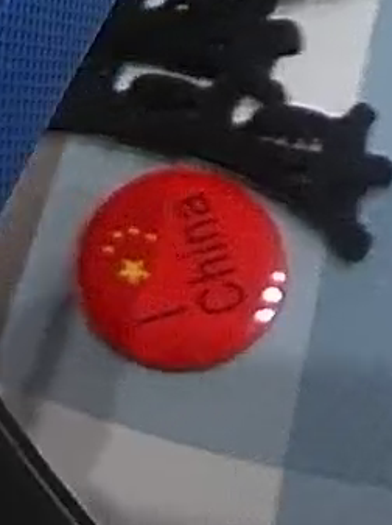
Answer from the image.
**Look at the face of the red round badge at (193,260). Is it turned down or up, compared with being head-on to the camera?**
Up.

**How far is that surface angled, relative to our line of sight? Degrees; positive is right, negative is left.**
-19

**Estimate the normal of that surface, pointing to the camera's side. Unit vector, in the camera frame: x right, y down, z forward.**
(-0.31, -0.30, -0.90)

